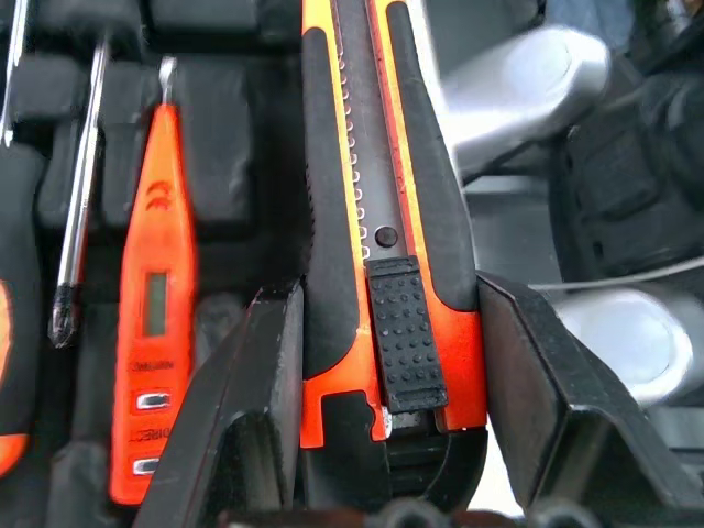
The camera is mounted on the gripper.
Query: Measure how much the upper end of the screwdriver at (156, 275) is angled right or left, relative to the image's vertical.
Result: 4 deg right
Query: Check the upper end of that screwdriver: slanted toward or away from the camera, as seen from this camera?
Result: Away
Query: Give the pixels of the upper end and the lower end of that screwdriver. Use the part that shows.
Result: (173, 58) and (140, 504)
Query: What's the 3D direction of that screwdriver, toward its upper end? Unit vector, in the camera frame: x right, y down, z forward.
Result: [-0.08, -0.93, 0.35]
